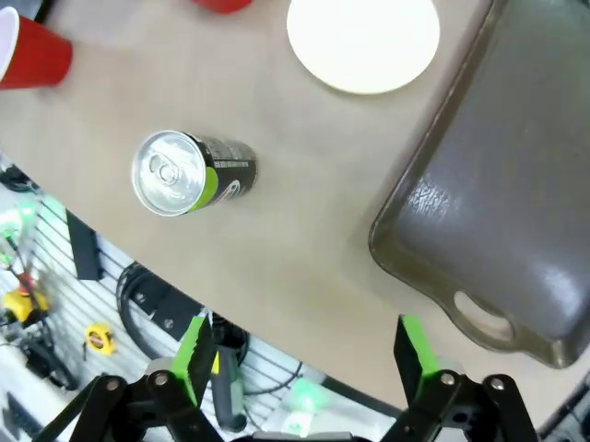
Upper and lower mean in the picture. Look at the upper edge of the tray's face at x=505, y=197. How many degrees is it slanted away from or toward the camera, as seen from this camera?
Toward by 6°
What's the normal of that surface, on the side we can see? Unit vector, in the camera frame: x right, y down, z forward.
[-0.17, 0.17, -0.97]
